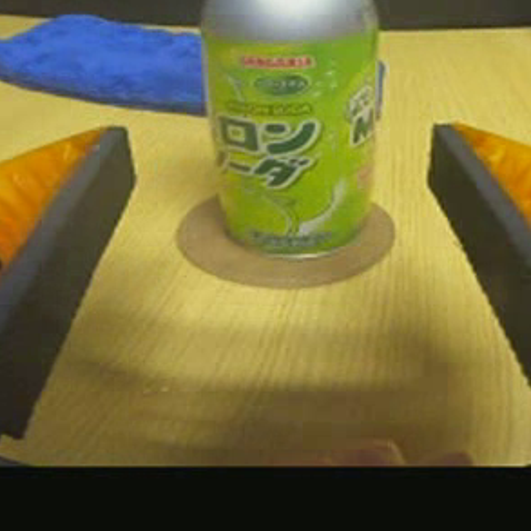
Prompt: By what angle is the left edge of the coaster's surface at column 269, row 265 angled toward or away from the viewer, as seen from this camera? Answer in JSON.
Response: {"direction": "away", "degrees": 3}

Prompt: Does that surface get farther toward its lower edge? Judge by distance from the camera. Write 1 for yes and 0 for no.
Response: 0

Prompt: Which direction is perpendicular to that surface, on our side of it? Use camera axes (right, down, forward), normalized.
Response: (-0.03, -0.72, -0.70)

